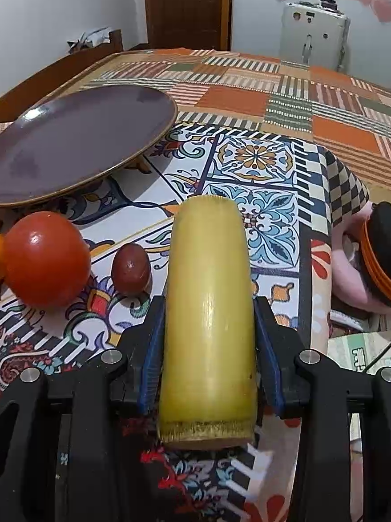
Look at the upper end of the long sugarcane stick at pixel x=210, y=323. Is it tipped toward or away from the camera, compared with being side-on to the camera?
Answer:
away
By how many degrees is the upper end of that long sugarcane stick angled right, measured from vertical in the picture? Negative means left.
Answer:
-1
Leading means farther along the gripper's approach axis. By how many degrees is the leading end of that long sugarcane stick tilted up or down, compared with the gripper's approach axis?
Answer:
up by 38 deg
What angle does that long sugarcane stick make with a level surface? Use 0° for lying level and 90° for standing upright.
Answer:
1 deg
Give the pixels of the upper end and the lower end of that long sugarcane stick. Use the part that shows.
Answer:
x=208, y=195 and x=212, y=449
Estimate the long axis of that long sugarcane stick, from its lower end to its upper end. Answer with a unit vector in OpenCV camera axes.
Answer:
(0.02, -0.84, 0.55)
